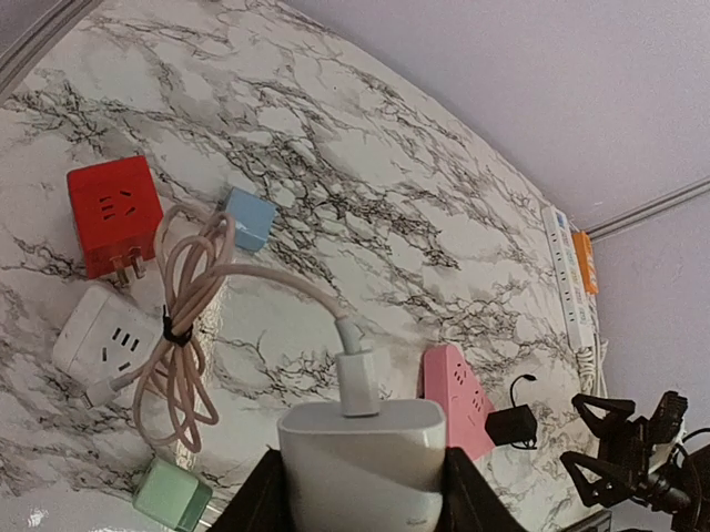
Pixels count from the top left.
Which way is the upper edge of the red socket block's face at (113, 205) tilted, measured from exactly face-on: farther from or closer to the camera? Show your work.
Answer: Normal (right, down, forward): x=0.56, y=-0.33, z=-0.76
Result: Farther.
